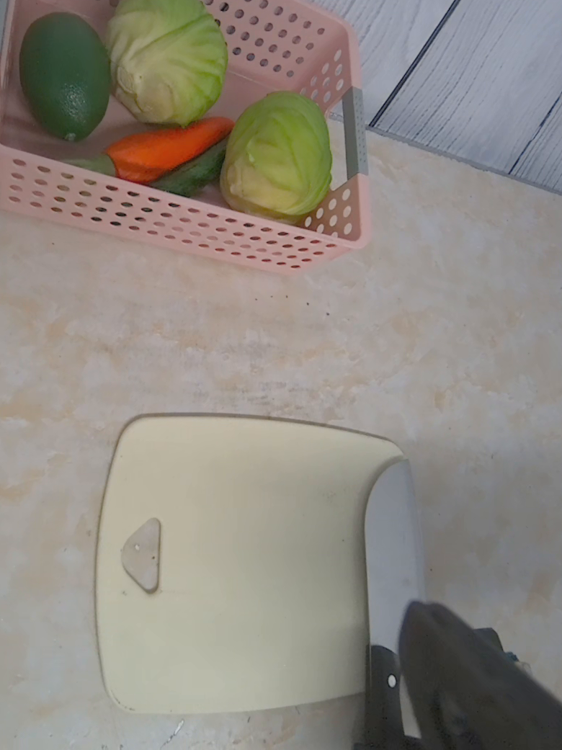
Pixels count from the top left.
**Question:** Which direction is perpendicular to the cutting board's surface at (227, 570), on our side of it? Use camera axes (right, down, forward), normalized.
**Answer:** x=0.59, y=-0.15, z=-0.80

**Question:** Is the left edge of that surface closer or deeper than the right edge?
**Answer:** closer

